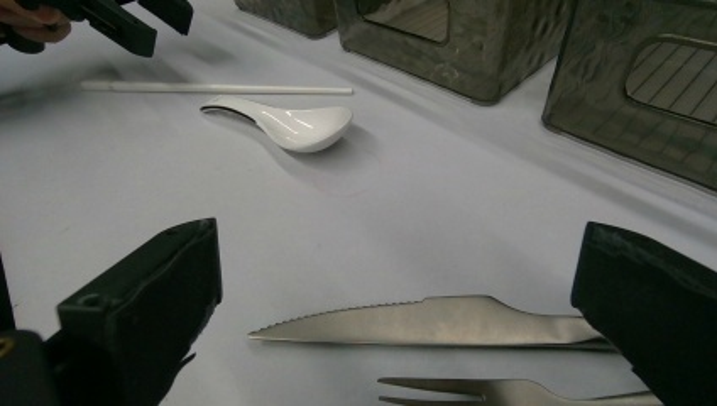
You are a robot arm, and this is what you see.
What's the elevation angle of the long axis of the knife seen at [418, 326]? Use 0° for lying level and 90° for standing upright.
1 degree
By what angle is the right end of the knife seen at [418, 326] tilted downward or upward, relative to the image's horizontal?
0 degrees
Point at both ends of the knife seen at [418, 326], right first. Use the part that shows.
[610, 325] and [250, 325]
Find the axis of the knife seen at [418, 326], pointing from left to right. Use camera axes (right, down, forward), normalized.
x=0.99, y=-0.05, z=-0.15
